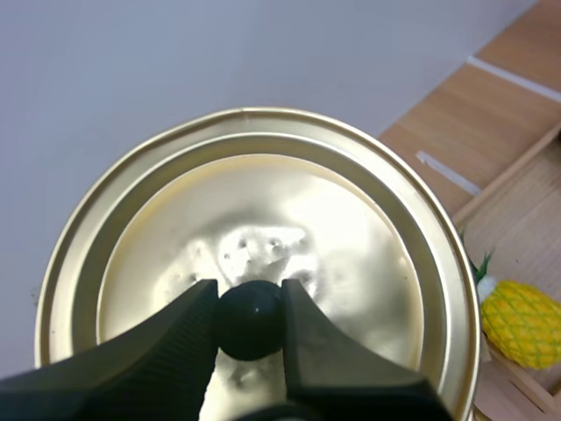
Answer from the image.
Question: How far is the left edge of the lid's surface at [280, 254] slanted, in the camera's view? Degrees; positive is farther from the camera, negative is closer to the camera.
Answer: 4

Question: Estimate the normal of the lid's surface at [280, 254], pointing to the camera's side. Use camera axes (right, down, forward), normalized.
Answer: x=-0.07, y=-0.20, z=-0.98

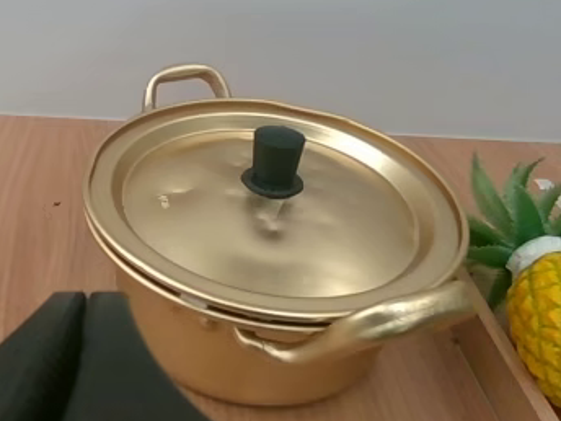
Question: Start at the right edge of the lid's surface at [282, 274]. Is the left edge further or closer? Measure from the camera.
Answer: Closer.

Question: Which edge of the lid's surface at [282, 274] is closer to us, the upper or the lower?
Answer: Lower.

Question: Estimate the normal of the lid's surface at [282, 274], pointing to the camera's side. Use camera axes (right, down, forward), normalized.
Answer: x=0.16, y=-0.81, z=-0.56

